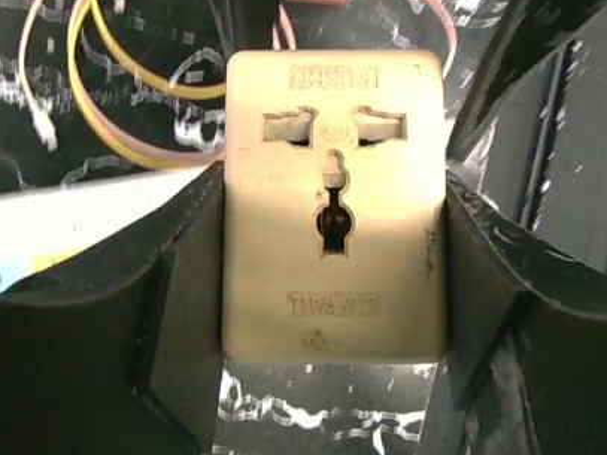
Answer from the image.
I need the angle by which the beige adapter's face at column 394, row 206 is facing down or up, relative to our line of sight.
Down by 3°.

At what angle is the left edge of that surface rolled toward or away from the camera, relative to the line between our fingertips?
Away from the camera by 1°.

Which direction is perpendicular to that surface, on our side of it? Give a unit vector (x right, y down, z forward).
(-0.08, 0.08, -0.99)

